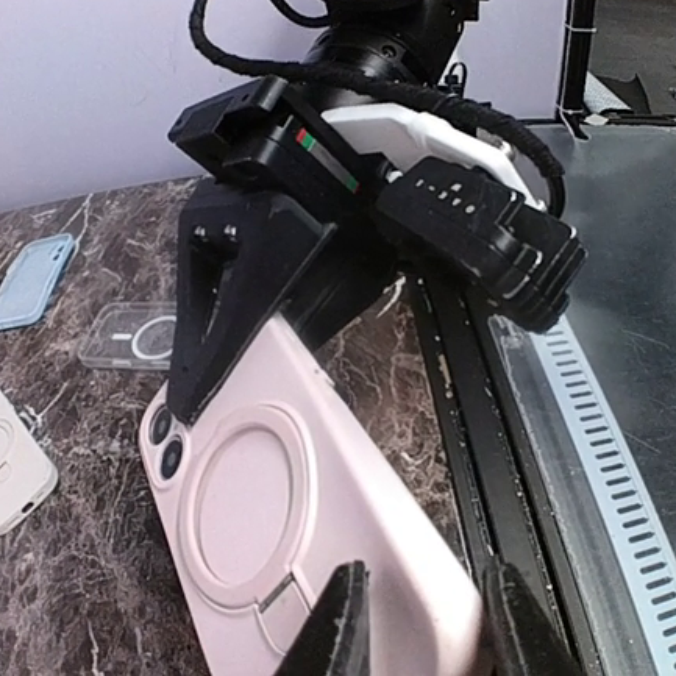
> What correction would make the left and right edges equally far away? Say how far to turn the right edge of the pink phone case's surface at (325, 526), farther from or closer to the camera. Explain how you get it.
Normal (right, down, forward): (-0.67, -0.41, -0.62)
Result: Turn it farther from the camera by 44°.
